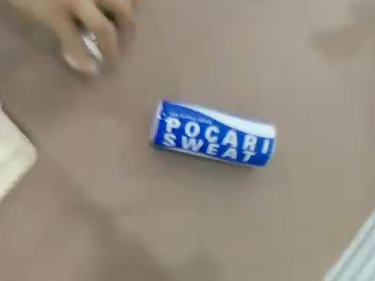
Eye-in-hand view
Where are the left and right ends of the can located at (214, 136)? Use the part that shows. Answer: (153, 123) and (274, 151)
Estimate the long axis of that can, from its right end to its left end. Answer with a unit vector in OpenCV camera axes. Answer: [-0.97, -0.21, -0.15]
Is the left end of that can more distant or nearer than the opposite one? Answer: nearer
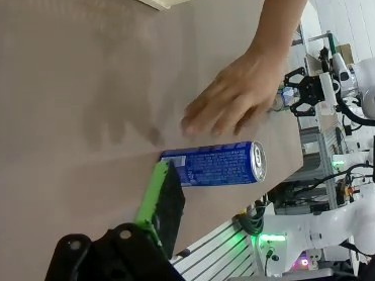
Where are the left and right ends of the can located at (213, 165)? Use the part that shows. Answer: (160, 167) and (266, 162)
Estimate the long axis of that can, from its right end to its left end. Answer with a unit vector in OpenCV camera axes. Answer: [-0.87, 0.07, 0.49]
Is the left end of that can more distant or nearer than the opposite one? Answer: more distant
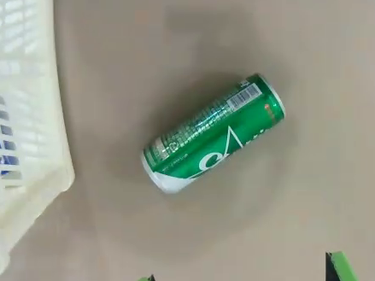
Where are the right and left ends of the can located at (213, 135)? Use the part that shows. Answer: (276, 92) and (150, 179)
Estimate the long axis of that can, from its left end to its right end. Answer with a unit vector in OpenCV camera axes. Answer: [0.81, -0.57, -0.11]
